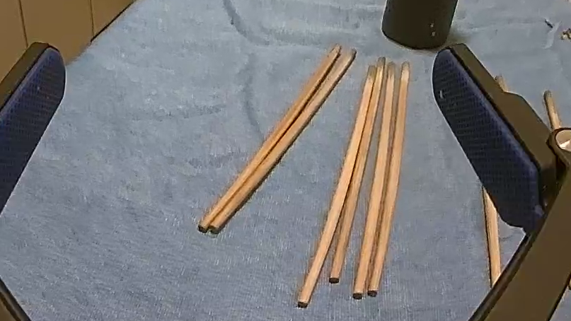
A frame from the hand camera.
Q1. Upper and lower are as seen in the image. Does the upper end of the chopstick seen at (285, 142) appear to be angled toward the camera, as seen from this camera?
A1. No.

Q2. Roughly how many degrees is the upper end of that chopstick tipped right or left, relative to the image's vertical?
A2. Right by 38°.

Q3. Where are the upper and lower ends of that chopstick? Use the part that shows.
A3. (353, 49) and (212, 229)

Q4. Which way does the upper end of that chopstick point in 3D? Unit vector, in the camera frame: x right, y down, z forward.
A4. [0.43, -0.60, 0.67]

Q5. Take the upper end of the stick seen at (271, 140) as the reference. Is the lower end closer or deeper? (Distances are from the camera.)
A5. Closer.

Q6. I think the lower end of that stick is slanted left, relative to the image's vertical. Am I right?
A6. Yes.

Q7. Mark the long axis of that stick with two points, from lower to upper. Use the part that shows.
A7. (198, 229) and (339, 46)

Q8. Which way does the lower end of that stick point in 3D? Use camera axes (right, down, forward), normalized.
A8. [-0.39, 0.61, -0.69]

